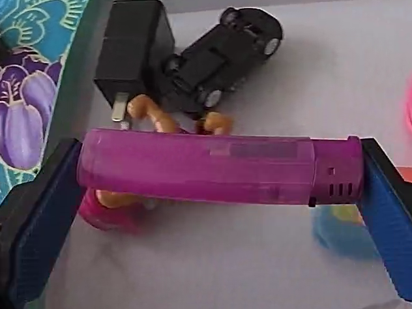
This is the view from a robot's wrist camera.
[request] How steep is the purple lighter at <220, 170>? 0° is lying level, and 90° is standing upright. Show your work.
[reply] Ends: left <79, 156>; right <362, 174>
Axis, right to left (right, down, forward): [-0.98, -0.06, 0.20]
Up: [-0.12, -0.38, -0.92]
Result: 2°
